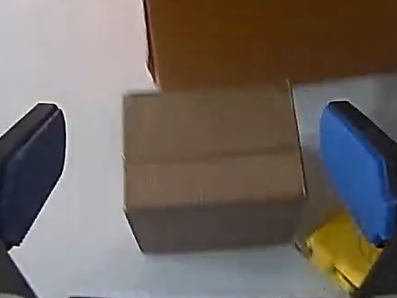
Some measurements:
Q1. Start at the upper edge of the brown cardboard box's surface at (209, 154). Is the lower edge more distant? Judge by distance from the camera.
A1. no

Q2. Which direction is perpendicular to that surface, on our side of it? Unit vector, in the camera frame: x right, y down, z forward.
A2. [-0.02, -0.40, -0.92]

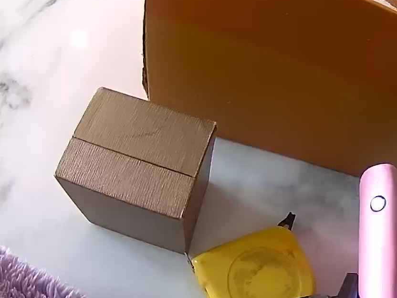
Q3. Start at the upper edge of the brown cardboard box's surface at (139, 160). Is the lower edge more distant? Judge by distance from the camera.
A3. no

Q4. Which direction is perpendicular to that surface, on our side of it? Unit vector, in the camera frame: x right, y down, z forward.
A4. [0.02, -0.48, -0.88]

